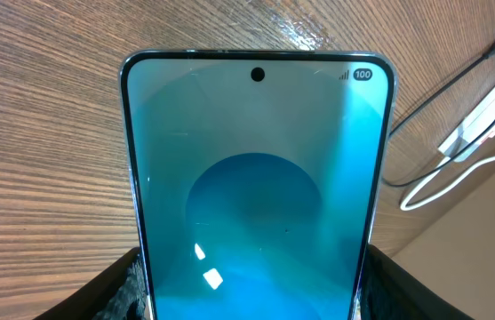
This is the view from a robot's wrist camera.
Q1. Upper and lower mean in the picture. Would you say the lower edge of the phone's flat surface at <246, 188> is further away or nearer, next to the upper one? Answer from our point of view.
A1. further away

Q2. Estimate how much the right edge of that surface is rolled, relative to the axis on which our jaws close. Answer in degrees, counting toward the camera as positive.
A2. -1

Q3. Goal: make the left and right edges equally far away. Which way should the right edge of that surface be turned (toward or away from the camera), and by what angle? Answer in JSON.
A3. {"turn": "none", "degrees": 0}

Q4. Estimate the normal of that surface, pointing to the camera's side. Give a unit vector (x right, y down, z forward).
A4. (-0.01, 0.31, -0.95)

